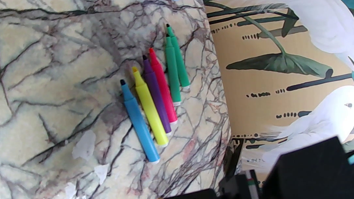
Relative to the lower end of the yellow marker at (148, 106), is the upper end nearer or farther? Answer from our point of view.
nearer
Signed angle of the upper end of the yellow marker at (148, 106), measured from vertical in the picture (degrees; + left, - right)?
21
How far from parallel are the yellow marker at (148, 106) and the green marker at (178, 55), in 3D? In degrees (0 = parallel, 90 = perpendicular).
6°
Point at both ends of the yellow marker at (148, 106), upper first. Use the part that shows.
(133, 66) and (164, 146)
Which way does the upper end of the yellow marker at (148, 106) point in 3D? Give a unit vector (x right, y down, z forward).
[-0.31, -0.90, -0.30]
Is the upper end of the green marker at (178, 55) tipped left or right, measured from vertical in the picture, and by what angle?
left by 15°
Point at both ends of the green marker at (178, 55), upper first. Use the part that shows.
(169, 23) and (186, 88)
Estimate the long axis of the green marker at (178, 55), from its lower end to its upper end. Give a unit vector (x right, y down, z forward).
[-0.25, -0.94, -0.21]
